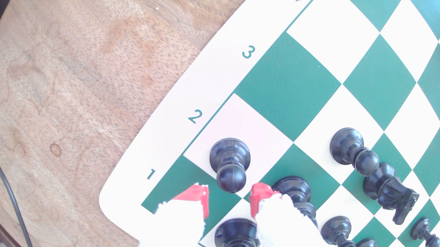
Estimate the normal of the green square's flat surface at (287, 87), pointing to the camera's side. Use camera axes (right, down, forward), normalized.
(-0.01, 0.24, -0.97)
